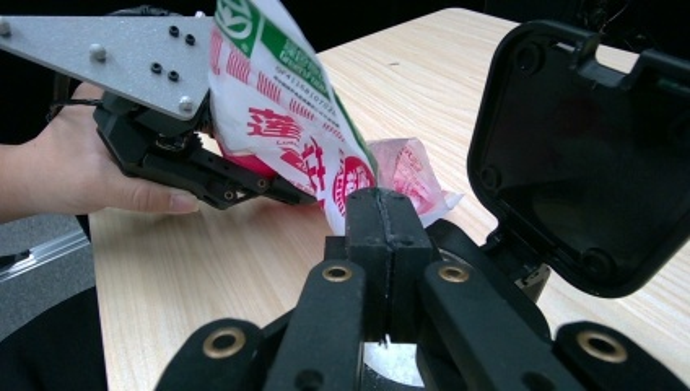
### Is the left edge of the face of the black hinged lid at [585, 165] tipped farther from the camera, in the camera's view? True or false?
True.

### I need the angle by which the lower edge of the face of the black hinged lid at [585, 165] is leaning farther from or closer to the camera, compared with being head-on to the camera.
18° farther.

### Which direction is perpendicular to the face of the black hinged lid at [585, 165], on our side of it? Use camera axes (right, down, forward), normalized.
x=-0.92, y=0.29, z=-0.28

